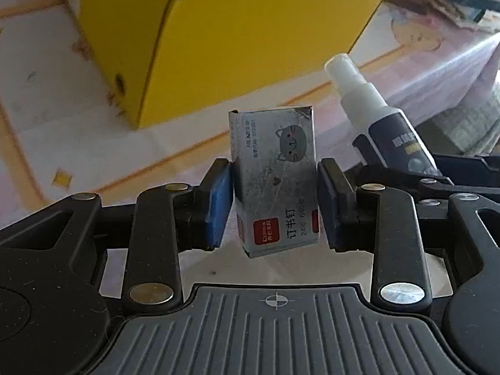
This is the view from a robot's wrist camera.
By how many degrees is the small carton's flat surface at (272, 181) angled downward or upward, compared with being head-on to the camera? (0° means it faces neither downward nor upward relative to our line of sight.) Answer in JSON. {"direction": "down", "degrees": 7}
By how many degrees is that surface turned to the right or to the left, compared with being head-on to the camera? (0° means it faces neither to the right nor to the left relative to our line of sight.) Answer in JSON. {"direction": "right", "degrees": 16}
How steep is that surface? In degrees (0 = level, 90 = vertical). 40°
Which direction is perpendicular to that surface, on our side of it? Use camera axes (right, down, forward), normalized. (0.21, 0.13, -0.97)
